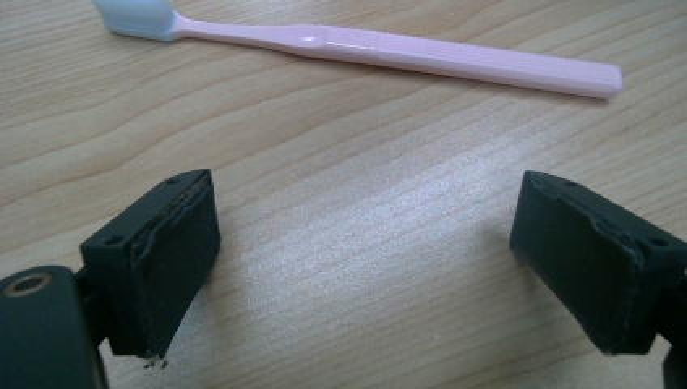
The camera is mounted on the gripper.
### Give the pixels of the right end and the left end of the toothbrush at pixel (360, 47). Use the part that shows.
(624, 80) and (95, 17)

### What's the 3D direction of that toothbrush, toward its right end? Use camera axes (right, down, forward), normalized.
(0.99, 0.15, -0.07)

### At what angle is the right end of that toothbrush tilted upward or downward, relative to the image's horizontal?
7° down

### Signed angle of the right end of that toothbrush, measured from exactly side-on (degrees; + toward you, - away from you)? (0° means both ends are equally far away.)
6

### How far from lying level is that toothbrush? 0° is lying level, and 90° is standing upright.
1°

